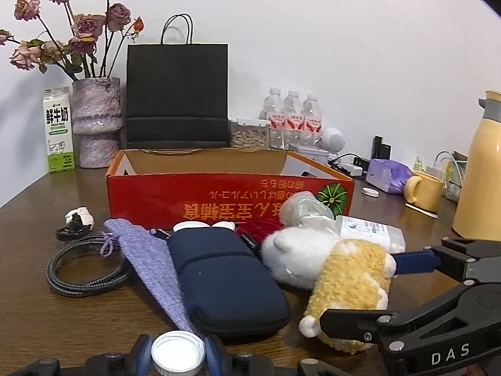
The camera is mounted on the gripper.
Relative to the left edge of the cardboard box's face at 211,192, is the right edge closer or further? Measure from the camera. further
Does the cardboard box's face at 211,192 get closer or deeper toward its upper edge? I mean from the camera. closer
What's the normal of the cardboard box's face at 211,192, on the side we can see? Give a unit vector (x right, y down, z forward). x=0.31, y=0.31, z=-0.90
